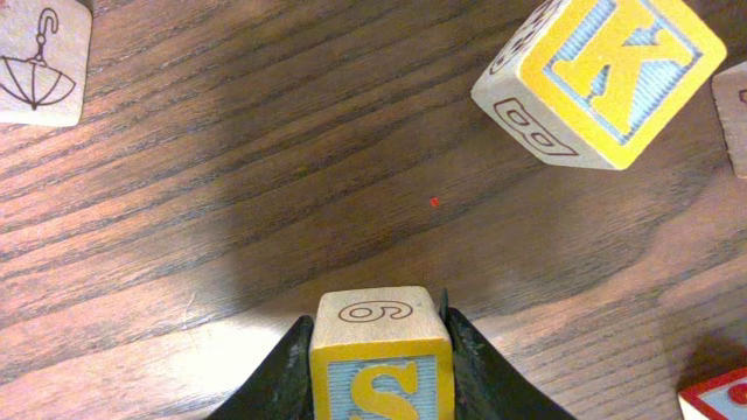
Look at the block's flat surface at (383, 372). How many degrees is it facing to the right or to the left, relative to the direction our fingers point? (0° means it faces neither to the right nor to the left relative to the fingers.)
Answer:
4° right
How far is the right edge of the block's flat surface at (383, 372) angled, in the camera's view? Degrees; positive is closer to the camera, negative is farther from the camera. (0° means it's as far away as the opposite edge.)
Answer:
-6
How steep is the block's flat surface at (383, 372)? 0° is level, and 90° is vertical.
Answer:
3°
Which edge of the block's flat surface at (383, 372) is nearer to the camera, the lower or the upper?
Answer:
Upper
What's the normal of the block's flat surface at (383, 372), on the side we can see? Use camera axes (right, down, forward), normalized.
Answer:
x=0.06, y=0.11, z=-0.99
